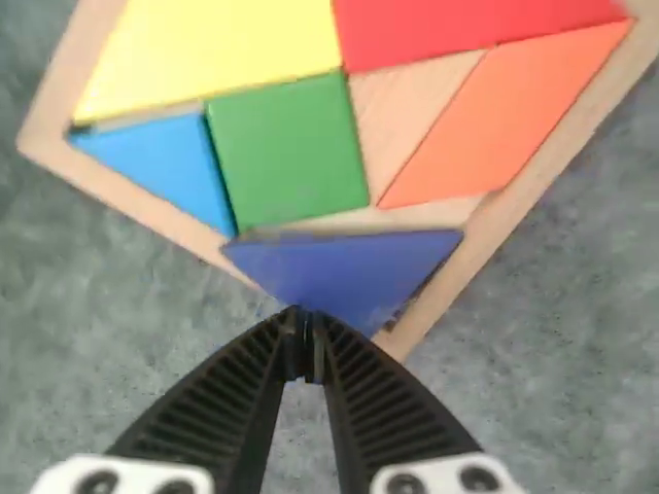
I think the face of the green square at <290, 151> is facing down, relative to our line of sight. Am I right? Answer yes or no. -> Yes.
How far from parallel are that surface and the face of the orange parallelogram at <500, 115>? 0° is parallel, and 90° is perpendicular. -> 1 degree.
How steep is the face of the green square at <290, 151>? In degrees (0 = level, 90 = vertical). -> 2 degrees.
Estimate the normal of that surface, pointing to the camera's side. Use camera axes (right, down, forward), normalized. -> [0.01, 0.37, -0.93]
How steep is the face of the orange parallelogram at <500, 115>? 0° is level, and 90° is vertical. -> 1 degree.
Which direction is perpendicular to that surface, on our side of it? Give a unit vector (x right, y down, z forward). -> [0.02, 0.35, -0.94]
